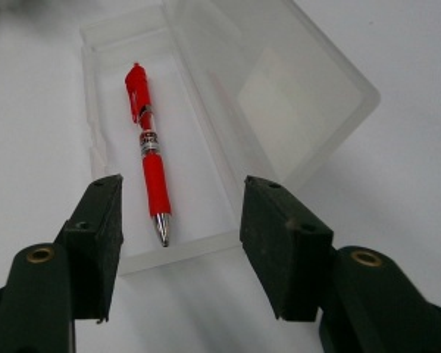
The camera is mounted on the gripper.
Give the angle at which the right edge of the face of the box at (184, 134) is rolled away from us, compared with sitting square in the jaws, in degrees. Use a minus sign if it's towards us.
-12
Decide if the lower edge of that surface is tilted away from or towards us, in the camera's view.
Towards us.
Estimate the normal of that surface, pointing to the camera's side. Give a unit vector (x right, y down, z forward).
[-0.02, -0.54, -0.84]
